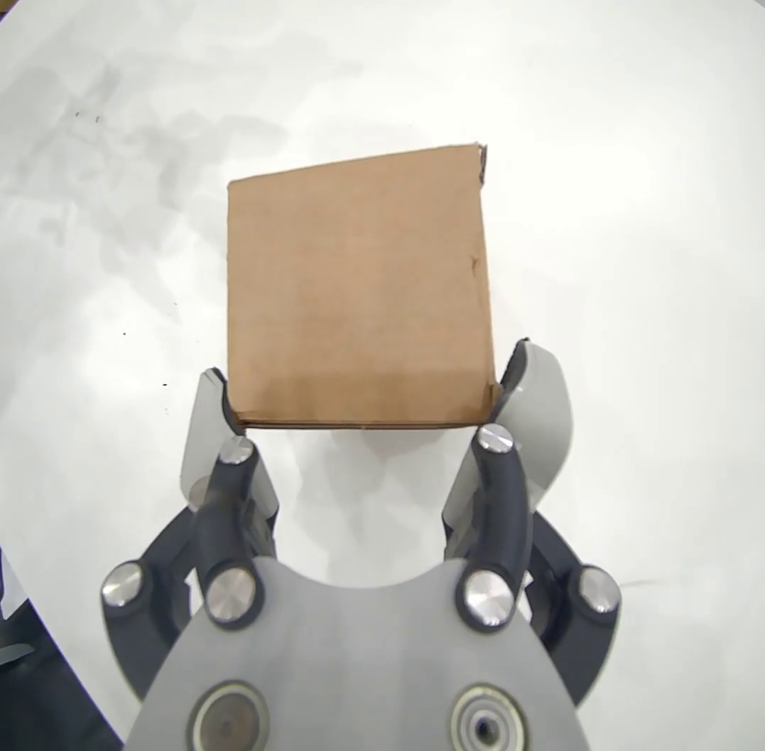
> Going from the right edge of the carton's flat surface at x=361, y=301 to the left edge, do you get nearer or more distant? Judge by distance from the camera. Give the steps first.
Normal (right, down, forward): [-0.12, -0.01, -0.99]
Result: More distant
